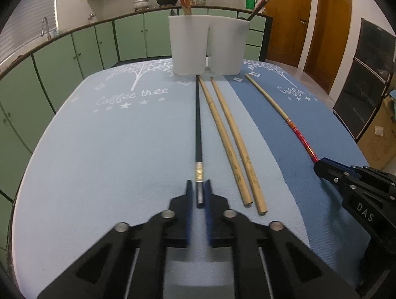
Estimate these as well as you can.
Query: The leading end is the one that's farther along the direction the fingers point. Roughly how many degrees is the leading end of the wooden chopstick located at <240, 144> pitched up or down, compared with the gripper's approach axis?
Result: 34 degrees up
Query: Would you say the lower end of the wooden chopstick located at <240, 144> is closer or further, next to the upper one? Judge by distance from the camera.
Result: Closer
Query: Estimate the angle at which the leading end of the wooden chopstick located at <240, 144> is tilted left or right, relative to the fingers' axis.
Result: 8 degrees left
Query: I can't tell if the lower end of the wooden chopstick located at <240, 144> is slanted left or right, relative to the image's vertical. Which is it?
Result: Right
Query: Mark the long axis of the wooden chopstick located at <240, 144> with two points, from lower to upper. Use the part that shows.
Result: <263, 214> and <211, 77>
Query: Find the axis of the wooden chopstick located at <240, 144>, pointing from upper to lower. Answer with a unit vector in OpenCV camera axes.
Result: [0.12, 0.78, -0.62]
